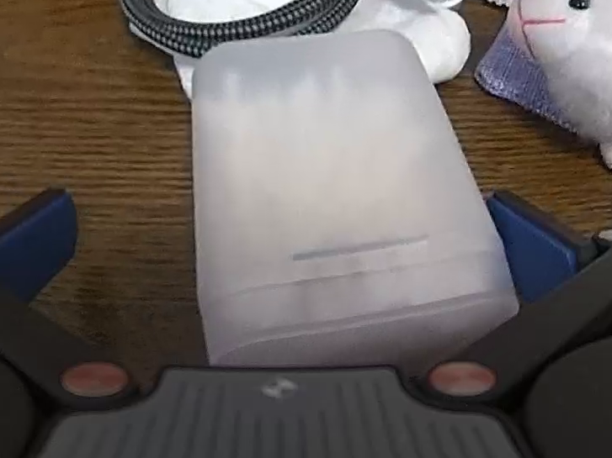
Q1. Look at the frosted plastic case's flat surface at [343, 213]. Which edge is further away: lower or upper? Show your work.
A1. Normal (right, down, forward): (0.00, -0.60, -0.80)
Result: the upper edge

